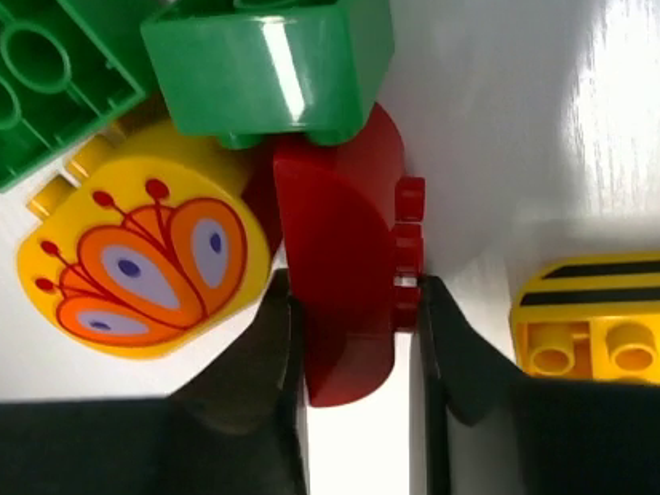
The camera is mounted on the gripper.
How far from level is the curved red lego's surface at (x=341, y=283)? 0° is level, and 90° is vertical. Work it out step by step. Normal (right, down, forward): x=-0.11, y=0.58, z=-0.81
Up: x=-0.23, y=0.64, z=-0.74
Result: 9°
